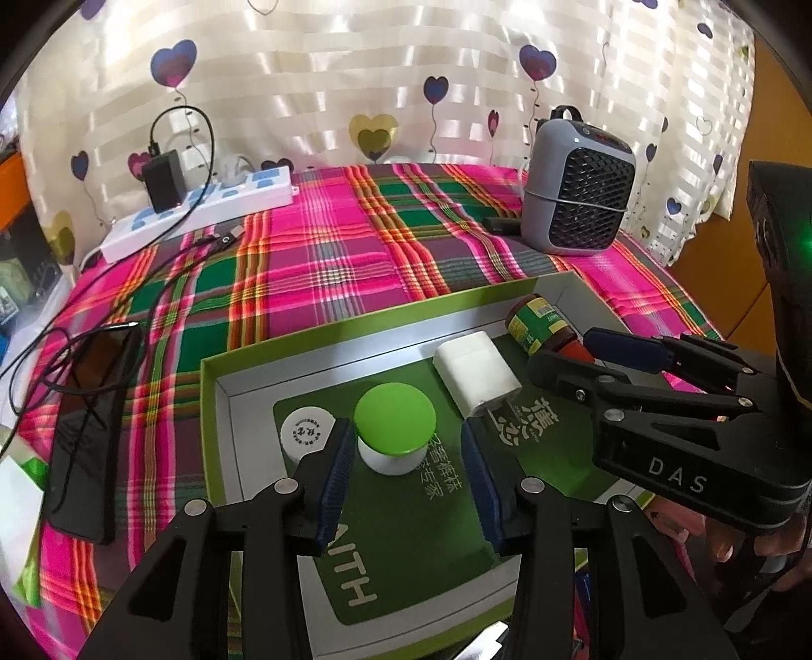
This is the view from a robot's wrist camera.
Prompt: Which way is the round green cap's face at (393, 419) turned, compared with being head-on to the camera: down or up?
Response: up

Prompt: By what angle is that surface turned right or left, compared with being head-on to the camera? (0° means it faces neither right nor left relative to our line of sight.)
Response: right by 3°

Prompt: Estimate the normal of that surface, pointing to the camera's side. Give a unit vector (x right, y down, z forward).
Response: x=0.08, y=-0.65, z=-0.76

